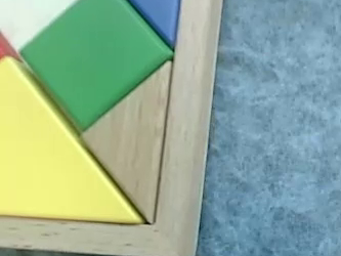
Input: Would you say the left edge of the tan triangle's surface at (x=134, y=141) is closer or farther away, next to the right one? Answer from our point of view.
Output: farther away
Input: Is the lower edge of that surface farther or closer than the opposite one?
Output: closer
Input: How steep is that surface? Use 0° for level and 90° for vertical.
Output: 1°
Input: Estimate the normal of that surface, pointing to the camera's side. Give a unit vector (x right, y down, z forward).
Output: (-0.35, -0.27, -0.90)
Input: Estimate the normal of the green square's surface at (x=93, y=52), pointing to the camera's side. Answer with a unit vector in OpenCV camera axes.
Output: (-0.36, -0.28, -0.89)
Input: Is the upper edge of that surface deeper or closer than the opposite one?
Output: deeper
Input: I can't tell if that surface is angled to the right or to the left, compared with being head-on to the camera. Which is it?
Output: to the left
